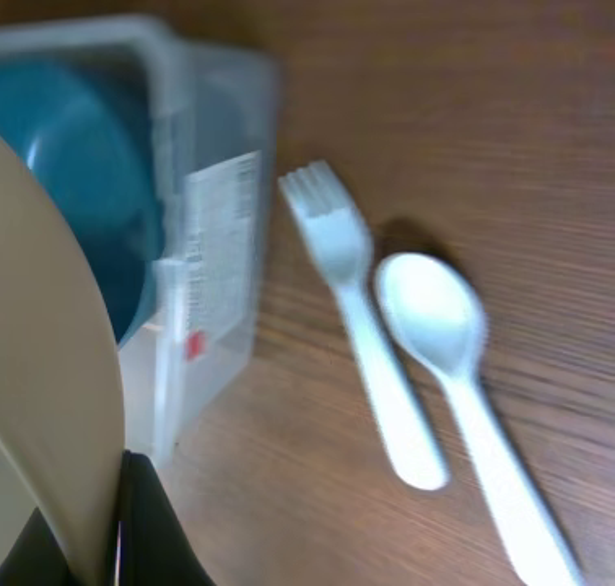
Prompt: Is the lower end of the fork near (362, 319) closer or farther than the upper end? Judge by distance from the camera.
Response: farther

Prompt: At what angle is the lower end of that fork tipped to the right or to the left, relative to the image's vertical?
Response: 19 degrees right

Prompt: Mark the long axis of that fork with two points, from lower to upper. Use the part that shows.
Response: (423, 491) and (307, 165)

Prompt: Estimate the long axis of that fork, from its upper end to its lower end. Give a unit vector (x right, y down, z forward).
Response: [0.31, 0.92, 0.22]

